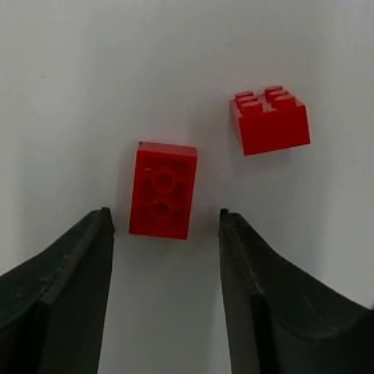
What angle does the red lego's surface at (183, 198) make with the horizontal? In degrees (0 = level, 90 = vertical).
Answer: 3°
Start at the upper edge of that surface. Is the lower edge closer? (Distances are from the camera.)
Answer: No
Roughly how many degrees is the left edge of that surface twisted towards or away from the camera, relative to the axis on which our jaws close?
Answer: 2° away from the camera
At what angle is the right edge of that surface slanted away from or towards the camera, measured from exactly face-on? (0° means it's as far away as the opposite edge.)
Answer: 2° towards the camera
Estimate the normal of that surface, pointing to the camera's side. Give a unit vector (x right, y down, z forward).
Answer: x=-0.03, y=0.30, z=-0.95
